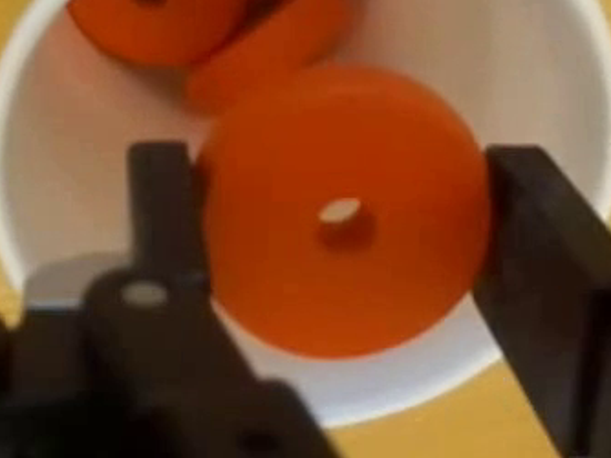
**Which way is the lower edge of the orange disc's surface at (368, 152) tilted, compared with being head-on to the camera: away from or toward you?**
Away

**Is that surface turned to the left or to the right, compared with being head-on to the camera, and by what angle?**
14 degrees right

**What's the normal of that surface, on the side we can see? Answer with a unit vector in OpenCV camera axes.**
(0.19, 0.38, -0.90)

